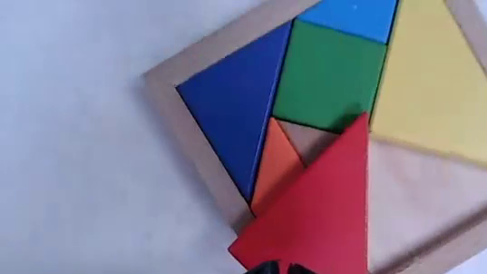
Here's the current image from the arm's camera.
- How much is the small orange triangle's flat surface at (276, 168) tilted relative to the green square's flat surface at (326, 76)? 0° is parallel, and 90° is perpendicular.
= 1 degree.
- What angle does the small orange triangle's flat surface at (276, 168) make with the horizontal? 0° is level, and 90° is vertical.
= 2 degrees.
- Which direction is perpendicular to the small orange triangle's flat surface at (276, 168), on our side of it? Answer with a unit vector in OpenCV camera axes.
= (-0.06, -0.15, -0.99)
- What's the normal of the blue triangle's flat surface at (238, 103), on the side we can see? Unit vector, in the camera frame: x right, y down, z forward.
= (-0.07, -0.19, -0.98)
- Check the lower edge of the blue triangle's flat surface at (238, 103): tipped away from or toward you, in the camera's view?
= Toward.
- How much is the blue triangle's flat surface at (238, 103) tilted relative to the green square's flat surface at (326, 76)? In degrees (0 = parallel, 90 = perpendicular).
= 2 degrees.
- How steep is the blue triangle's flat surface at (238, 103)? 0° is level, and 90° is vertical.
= 3 degrees.
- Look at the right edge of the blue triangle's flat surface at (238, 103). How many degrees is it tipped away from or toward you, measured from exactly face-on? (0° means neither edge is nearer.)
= Toward by 5 degrees.
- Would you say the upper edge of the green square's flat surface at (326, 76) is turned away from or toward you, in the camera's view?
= Away.
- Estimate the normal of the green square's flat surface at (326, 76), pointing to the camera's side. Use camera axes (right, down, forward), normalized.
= (-0.05, -0.17, -0.98)
